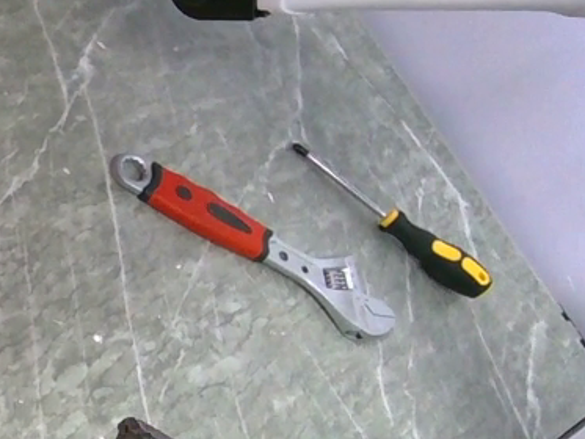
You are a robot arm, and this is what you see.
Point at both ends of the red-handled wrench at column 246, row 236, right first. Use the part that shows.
column 396, row 323 and column 111, row 160
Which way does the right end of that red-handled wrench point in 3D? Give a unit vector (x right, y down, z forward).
x=0.74, y=0.49, z=0.45
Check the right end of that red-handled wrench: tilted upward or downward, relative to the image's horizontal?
down
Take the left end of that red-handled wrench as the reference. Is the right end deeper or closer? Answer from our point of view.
deeper
